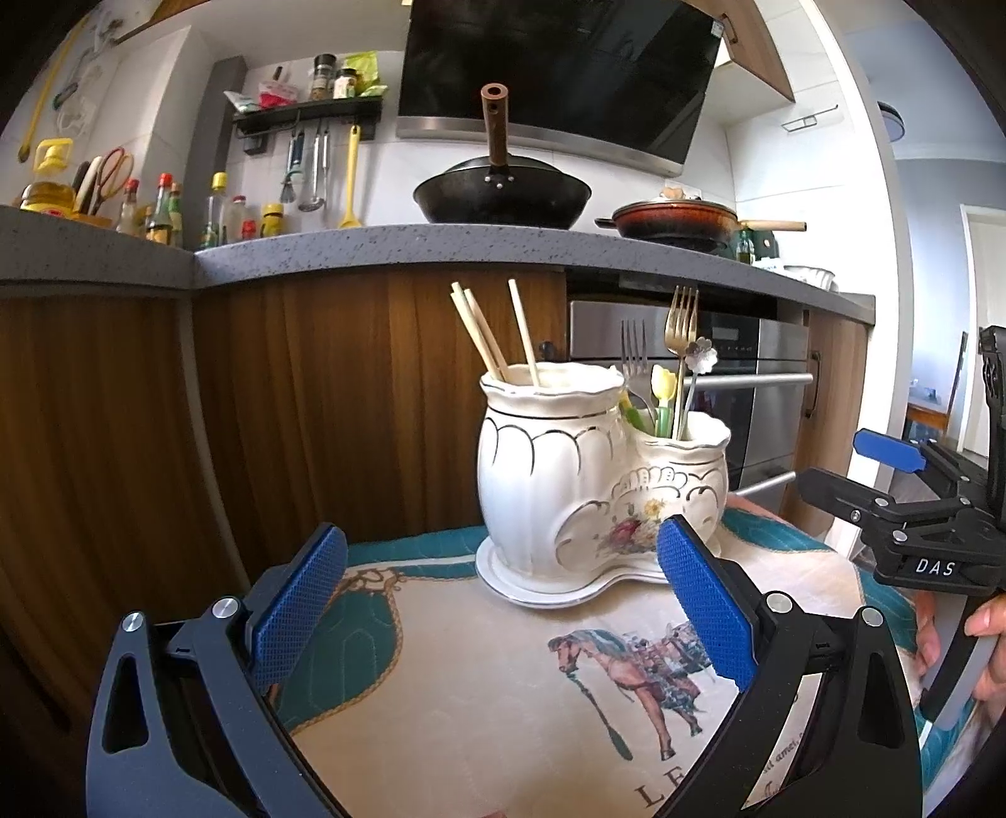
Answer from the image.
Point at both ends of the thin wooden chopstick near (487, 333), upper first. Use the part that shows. (465, 288) and (509, 379)
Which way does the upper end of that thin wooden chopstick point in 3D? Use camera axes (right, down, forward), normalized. [-0.43, -0.89, -0.18]
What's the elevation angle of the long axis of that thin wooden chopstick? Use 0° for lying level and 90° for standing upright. 64°
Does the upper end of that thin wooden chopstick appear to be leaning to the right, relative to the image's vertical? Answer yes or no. no
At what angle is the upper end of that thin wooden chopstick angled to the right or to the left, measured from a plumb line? 25° to the left
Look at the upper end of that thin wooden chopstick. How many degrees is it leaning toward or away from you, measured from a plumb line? 6° away from me
